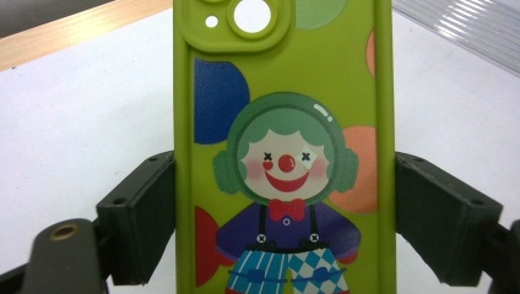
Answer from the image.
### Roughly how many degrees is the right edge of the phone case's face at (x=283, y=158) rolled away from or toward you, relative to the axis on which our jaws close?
1 degree toward.

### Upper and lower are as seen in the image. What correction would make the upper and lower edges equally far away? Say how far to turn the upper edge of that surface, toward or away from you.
Turn it 5 degrees away from me.

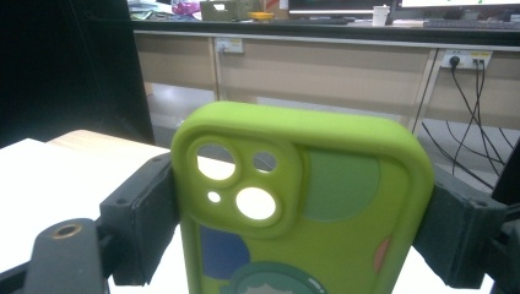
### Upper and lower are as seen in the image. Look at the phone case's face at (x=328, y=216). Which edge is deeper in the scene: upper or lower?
Lower.

